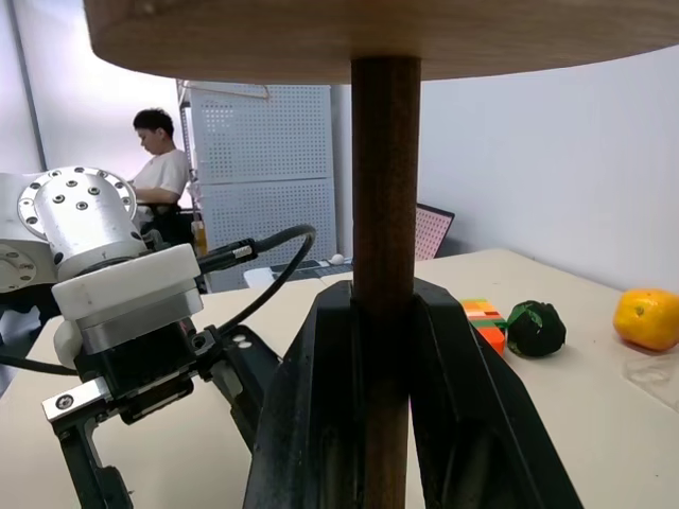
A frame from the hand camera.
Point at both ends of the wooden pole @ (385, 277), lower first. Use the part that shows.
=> (386, 508) and (384, 57)
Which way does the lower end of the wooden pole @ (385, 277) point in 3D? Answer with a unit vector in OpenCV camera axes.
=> x=0.03, y=0.98, z=0.21
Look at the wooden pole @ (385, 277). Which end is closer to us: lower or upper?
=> upper
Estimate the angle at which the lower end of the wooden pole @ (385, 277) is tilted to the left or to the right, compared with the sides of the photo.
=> 0°
